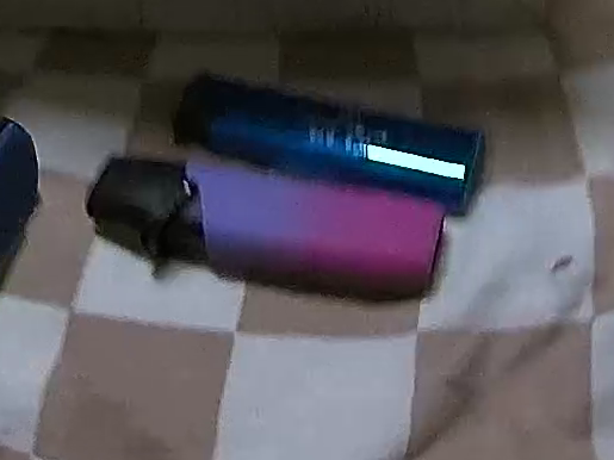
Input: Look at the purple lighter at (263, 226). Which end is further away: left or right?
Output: Left.
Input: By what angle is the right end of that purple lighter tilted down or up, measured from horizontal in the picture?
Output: Down by 12 degrees.
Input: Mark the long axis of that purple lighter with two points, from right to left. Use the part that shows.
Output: (438, 258) and (91, 182)
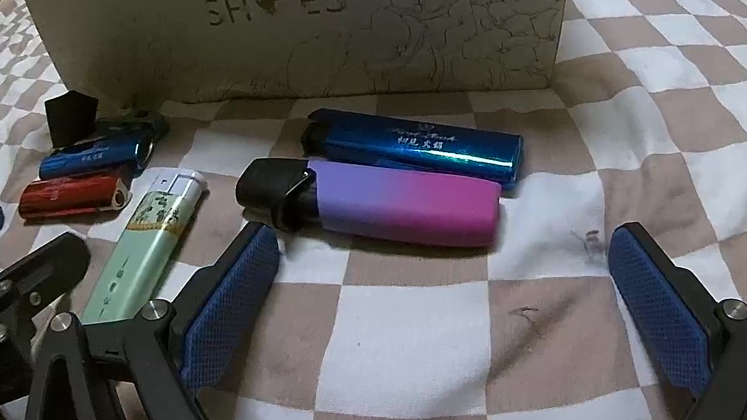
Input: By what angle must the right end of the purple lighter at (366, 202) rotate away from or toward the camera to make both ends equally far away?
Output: Turn it away from the camera by 19 degrees.
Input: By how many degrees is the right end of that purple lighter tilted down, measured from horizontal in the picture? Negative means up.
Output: 7
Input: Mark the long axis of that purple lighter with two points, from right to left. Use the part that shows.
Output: (498, 215) and (237, 181)
